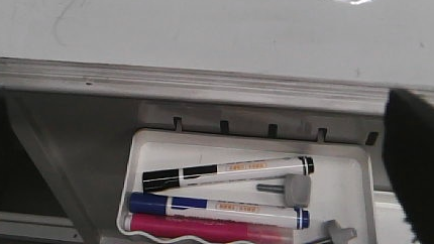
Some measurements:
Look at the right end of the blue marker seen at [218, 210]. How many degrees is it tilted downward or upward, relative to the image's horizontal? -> Down by 6°.
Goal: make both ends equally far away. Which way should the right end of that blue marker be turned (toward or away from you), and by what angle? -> Turn it away from me by 3°.
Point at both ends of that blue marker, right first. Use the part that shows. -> [309, 220] and [129, 202]
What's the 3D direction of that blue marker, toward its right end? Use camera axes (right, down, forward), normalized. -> (1.00, 0.07, -0.06)
